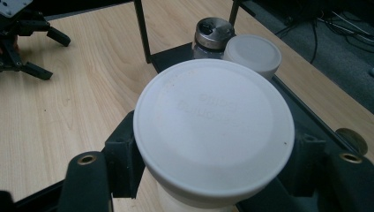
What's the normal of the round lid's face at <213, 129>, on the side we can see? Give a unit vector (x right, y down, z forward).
[0.01, -0.56, -0.83]
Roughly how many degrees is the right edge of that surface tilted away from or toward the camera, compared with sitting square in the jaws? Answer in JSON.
{"direction": "none", "degrees": 0}
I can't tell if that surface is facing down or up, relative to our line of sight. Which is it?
Up.
